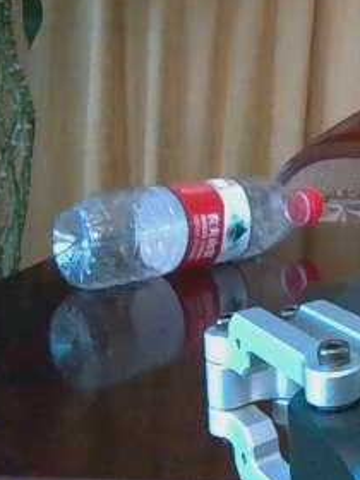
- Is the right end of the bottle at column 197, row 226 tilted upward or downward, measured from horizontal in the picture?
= up
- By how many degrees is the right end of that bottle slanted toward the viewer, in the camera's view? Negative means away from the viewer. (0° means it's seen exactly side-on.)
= -34
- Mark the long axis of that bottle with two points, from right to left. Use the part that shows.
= column 322, row 203 and column 53, row 253
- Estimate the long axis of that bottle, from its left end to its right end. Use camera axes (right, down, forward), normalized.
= (0.84, -0.15, 0.53)
